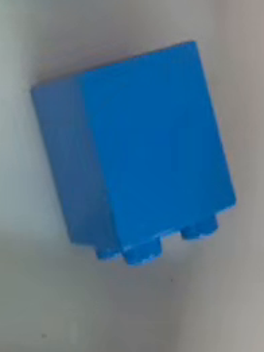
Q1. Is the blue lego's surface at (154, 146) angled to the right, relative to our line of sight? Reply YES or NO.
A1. YES

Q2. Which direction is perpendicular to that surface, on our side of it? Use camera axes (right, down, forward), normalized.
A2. [0.41, -0.01, -0.91]

